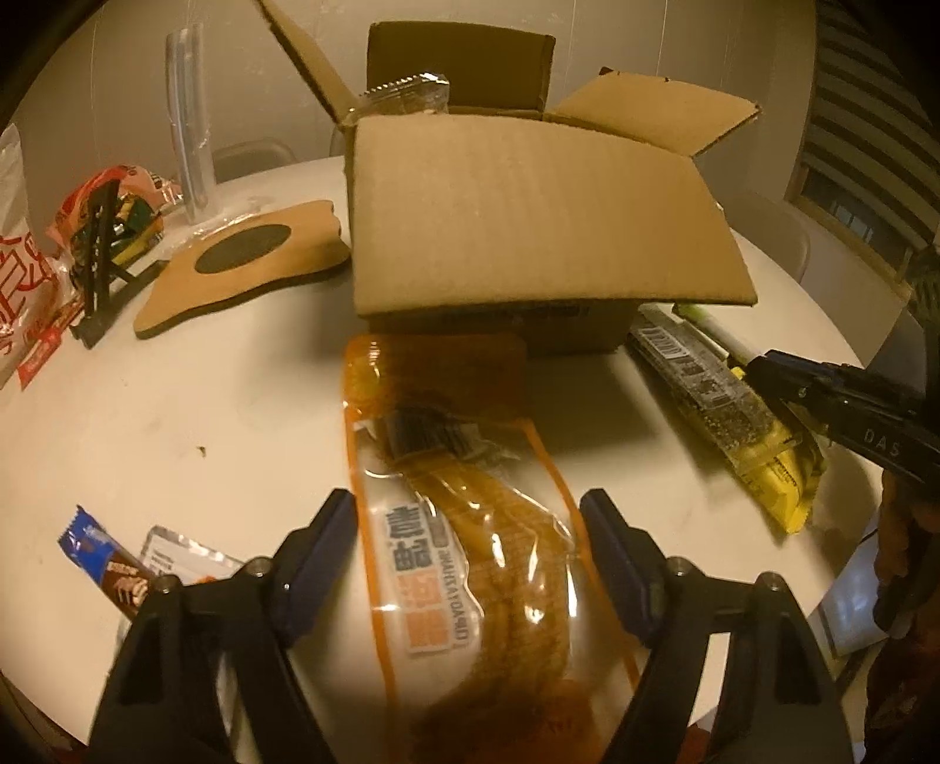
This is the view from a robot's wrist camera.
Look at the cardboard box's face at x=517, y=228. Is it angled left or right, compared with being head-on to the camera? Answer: Right.
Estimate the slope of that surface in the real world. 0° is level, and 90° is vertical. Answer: 32 deg.
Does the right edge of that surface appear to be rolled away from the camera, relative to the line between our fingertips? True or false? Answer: True.
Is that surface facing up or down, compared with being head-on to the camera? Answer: Up.
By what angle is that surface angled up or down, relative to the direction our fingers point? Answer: 25 deg up.
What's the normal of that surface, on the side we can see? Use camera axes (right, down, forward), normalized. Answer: x=0.16, y=-0.20, z=-0.97
